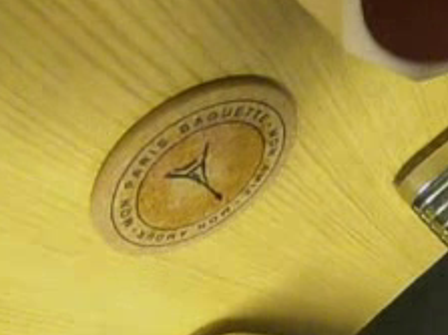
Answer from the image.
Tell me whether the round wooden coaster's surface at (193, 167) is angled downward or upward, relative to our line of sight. Downward.
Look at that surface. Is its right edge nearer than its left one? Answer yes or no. No.
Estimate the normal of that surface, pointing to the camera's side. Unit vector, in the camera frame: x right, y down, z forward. (0.56, 0.53, -0.64)
